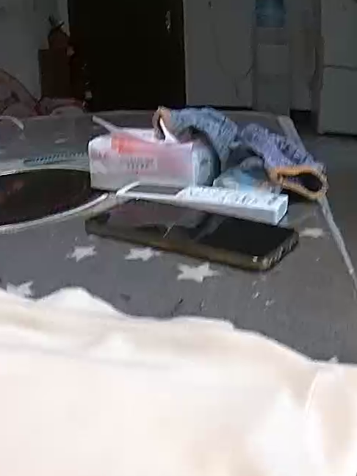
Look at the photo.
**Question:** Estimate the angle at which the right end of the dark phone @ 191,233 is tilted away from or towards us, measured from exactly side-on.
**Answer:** Towards by 29°.

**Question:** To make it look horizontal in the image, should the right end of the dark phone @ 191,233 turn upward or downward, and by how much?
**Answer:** Turn it up by 12°.

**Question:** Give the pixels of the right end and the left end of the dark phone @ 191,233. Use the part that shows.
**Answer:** 294,257 and 86,214

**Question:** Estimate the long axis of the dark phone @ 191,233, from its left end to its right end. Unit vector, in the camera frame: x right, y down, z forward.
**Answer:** [0.86, 0.18, -0.48]

